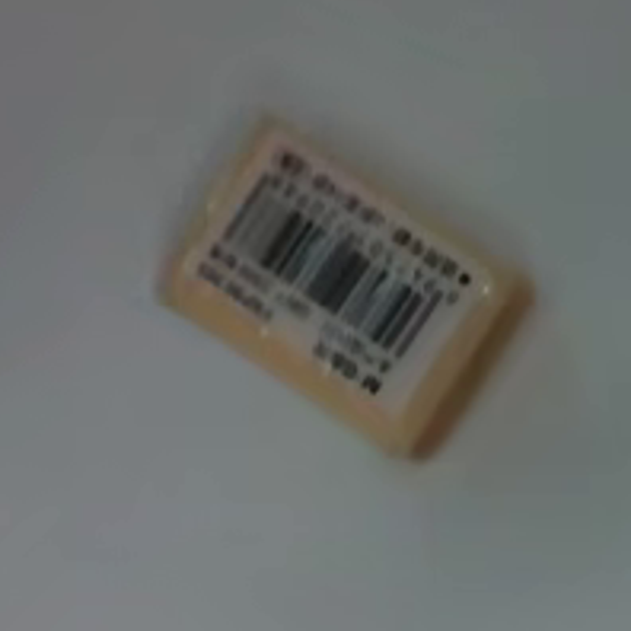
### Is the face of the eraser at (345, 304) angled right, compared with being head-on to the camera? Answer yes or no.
no

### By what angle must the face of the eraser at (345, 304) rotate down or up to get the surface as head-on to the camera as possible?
turn it 7° down

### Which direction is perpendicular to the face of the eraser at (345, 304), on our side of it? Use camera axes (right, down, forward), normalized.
(-0.25, -0.11, -0.96)

